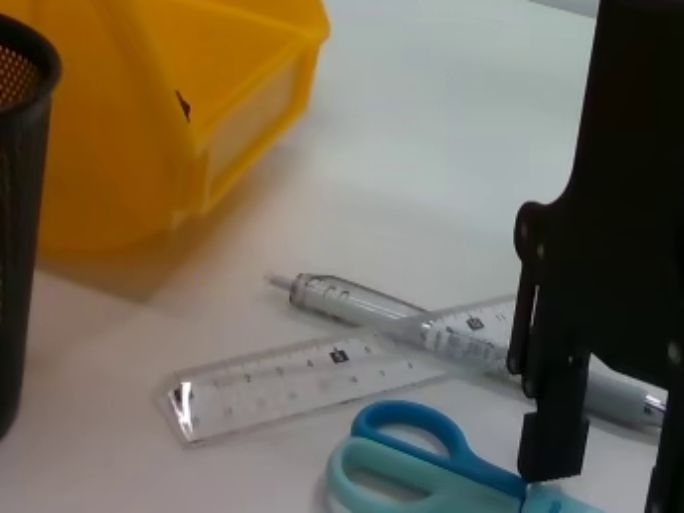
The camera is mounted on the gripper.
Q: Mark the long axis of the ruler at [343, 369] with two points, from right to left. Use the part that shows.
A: [519, 325] and [158, 416]
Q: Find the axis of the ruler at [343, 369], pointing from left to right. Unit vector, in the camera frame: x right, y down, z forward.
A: x=0.89, y=-0.16, z=0.42
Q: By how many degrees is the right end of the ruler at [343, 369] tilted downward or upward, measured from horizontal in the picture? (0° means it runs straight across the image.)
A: 14° up.
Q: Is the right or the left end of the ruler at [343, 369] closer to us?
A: Left.
